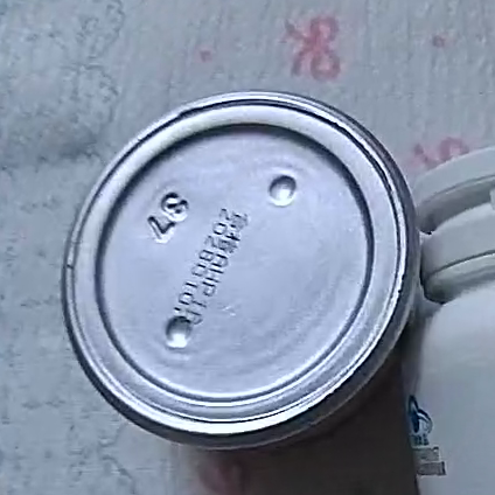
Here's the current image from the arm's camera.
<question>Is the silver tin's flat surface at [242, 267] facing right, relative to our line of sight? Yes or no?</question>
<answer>no</answer>
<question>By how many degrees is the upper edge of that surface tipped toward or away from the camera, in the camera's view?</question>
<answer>14° away</answer>
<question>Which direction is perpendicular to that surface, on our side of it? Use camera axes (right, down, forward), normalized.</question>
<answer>x=-0.21, y=-0.26, z=-0.94</answer>
